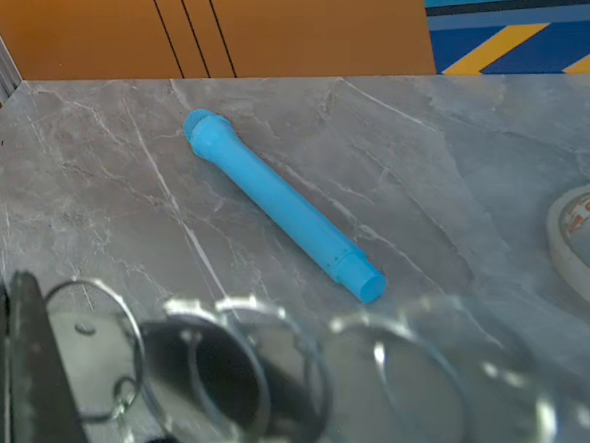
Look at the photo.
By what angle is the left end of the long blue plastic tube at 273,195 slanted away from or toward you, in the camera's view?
36° away
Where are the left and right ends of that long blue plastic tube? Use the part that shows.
189,116 and 380,295
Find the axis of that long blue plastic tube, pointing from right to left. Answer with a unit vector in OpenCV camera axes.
(-0.61, -0.58, 0.54)
